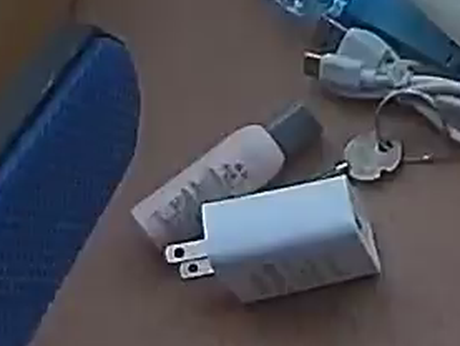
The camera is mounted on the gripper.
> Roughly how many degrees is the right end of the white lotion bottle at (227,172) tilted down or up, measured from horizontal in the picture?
32 deg up
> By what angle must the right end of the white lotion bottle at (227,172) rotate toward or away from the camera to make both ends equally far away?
turn it 5 deg toward the camera
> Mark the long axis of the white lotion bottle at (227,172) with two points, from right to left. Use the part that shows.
(316,115) and (138,228)
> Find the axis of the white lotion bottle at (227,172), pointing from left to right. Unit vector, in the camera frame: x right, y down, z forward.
[0.83, -0.55, 0.09]
